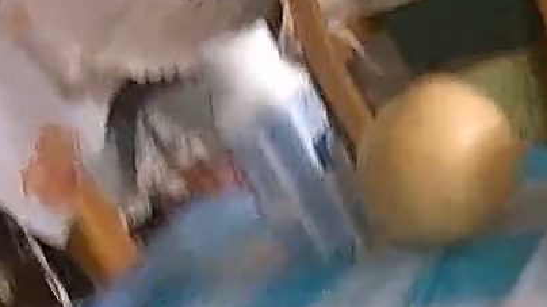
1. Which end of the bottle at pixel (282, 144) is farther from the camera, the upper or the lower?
Lower
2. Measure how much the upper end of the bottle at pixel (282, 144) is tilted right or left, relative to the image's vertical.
27 degrees left
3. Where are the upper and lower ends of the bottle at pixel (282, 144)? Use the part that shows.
(226, 32) and (339, 257)
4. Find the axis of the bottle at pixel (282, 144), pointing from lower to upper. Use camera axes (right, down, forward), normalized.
[-0.45, -0.88, -0.15]
